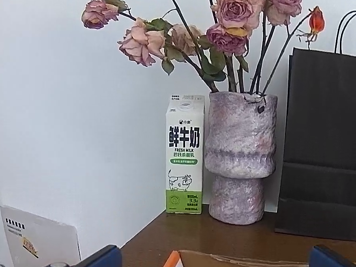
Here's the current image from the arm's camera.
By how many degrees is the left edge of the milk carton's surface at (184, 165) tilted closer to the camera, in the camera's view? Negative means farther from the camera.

-7

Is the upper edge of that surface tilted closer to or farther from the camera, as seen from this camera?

closer to the camera

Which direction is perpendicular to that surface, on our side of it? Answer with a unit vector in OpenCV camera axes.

x=-0.14, y=0.09, z=-0.99

